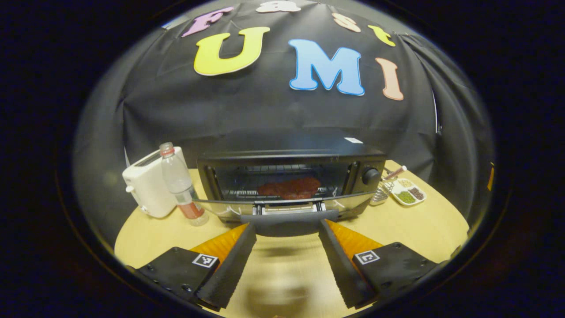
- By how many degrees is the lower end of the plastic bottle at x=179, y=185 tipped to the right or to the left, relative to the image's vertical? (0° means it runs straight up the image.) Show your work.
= Ends: lower x=200, y=225; upper x=165, y=142
Result: Right by 23 deg
